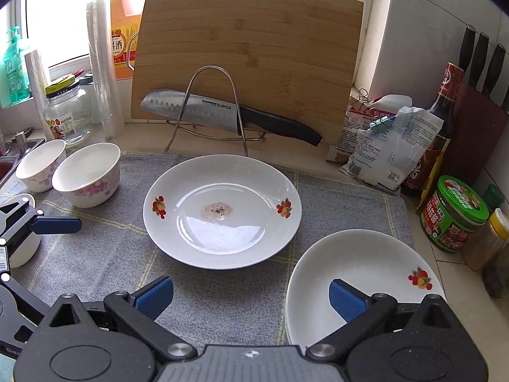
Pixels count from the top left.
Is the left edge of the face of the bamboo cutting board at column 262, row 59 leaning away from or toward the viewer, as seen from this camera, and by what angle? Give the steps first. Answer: Normal (right, down, forward): x=-0.12, y=0.36, z=-0.92
Result: Away by 5 degrees
